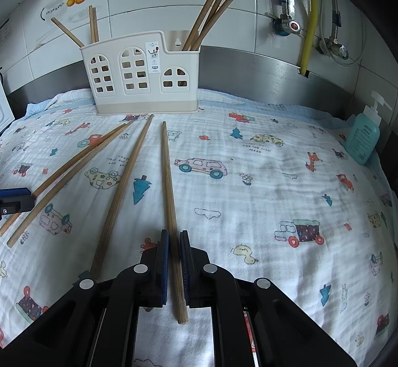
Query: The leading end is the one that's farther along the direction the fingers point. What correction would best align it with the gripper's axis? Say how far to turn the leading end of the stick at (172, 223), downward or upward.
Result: Turn it 36 degrees down
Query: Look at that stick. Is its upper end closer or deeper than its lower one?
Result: Deeper
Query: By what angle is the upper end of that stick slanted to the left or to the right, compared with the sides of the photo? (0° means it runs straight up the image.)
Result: 6 degrees left
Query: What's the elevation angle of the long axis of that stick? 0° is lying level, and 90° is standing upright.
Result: 1 degree
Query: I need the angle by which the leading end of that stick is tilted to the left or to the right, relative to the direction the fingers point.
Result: 6 degrees left
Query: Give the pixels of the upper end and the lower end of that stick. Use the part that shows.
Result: (162, 121) and (182, 324)
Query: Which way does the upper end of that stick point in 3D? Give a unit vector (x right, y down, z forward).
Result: x=-0.19, y=-0.74, z=0.64
